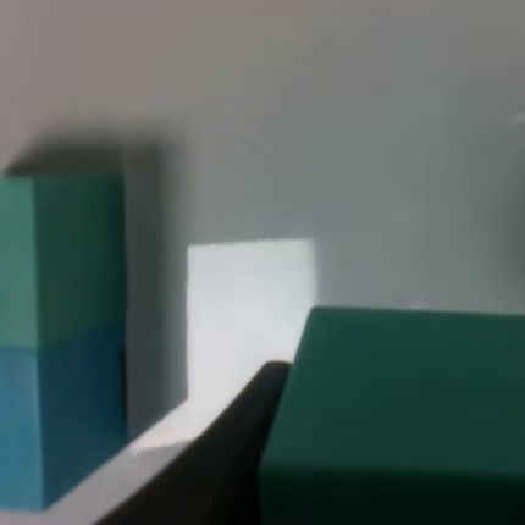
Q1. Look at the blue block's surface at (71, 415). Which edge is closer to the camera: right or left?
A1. The left edge

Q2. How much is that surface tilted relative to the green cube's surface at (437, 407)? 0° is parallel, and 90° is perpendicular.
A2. 85°

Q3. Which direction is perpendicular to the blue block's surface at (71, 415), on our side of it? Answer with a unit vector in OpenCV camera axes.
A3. x=0.95, y=0.01, z=-0.31

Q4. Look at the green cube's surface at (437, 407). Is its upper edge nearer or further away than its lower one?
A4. Further away

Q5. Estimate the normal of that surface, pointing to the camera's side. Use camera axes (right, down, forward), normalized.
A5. x=-0.02, y=-0.92, z=-0.39

